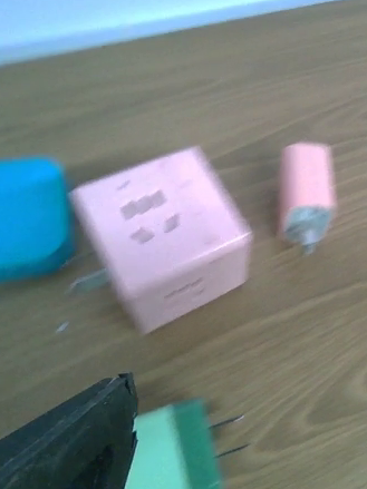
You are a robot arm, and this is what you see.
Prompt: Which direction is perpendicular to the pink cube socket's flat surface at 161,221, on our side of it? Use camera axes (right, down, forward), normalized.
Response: [-0.08, -0.43, -0.90]

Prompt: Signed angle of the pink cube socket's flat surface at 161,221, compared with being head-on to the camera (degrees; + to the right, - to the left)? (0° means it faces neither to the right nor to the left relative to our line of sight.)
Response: -7

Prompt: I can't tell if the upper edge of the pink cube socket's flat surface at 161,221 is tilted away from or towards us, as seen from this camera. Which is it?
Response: Away from us.

